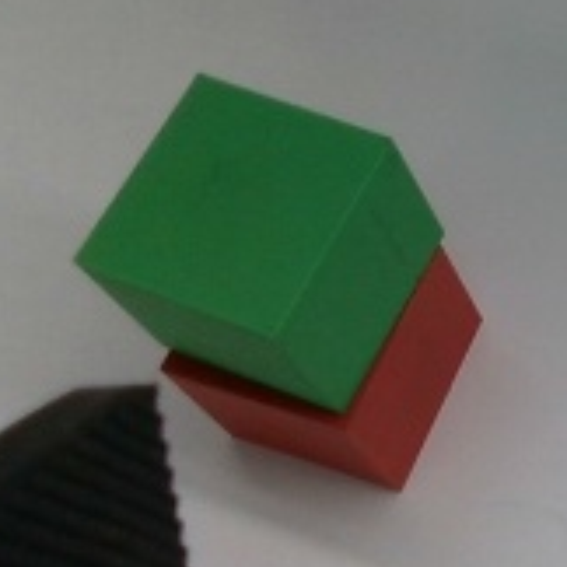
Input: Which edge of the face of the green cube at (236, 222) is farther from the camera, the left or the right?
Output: Left
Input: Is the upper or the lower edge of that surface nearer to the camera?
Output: Lower
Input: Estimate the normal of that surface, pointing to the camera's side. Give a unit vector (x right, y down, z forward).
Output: [-0.28, -0.36, -0.89]
